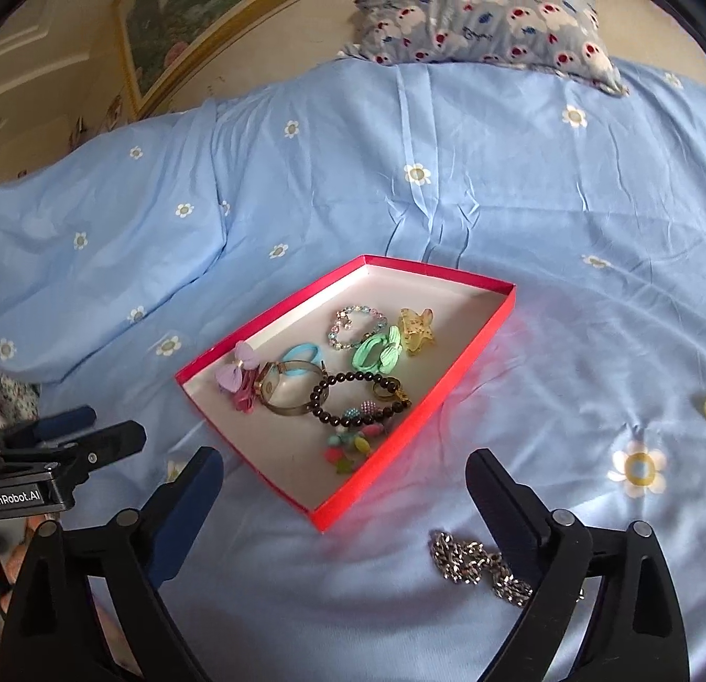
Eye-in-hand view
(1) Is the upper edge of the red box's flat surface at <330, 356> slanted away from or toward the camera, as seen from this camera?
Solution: away
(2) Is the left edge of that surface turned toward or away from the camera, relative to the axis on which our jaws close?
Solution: away
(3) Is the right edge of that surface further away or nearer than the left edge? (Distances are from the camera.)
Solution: nearer
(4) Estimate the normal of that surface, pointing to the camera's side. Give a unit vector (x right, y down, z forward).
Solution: (-0.19, -0.81, -0.56)
